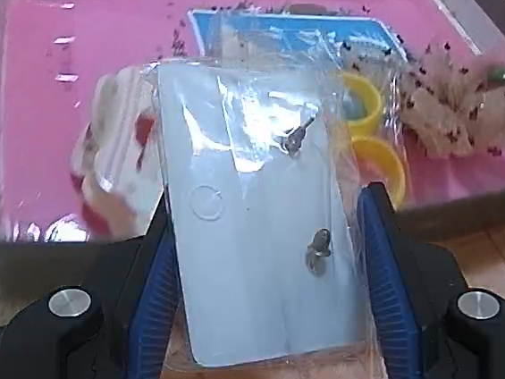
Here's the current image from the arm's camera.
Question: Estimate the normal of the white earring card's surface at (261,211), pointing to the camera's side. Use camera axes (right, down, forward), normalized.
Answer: [0.29, -0.34, -0.90]

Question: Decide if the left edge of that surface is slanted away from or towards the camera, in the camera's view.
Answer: Towards the camera.

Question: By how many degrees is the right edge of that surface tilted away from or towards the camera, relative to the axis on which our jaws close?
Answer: 17 degrees away from the camera.

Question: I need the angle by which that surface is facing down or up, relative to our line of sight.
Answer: 19 degrees up.

